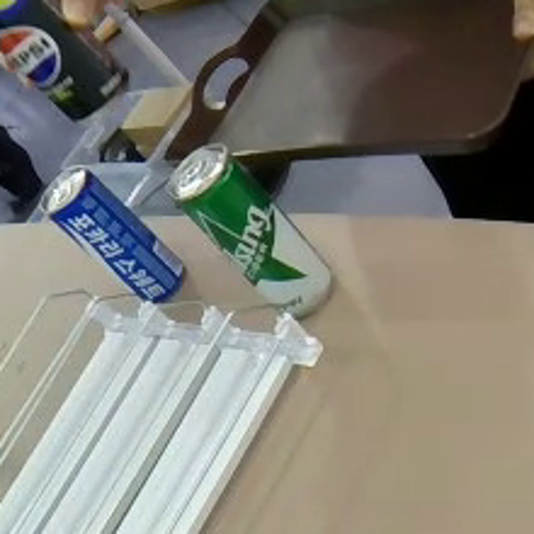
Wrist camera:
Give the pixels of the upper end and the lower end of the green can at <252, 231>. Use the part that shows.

<184, 159> and <318, 306>

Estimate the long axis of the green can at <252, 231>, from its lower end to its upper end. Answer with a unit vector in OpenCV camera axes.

x=-0.59, y=-0.65, z=-0.48

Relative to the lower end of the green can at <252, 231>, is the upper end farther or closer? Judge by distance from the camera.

Closer

